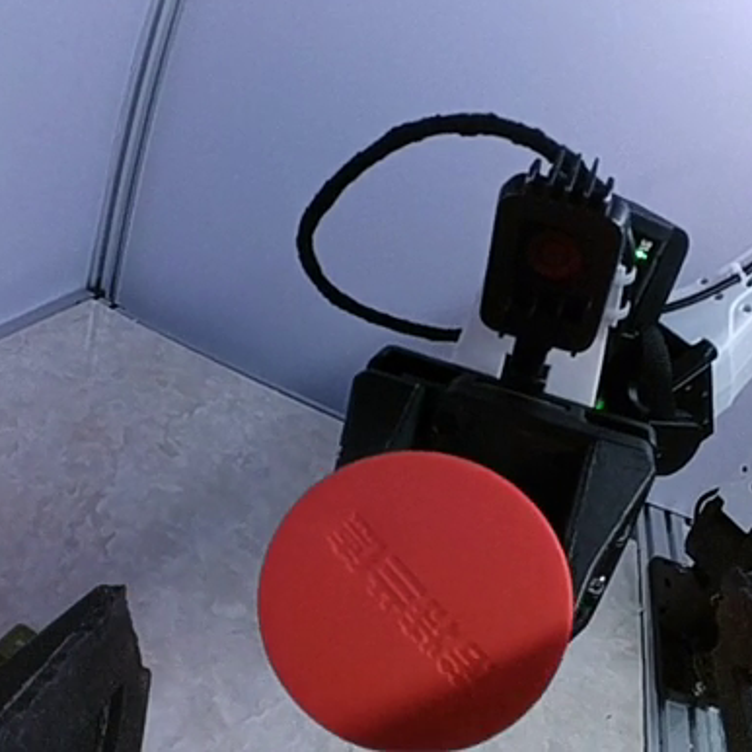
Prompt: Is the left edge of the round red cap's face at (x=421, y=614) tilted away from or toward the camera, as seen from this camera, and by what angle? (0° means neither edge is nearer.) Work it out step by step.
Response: Normal (right, down, forward): x=-0.18, y=-0.24, z=-0.95
Result: Away from the camera by 7 deg.

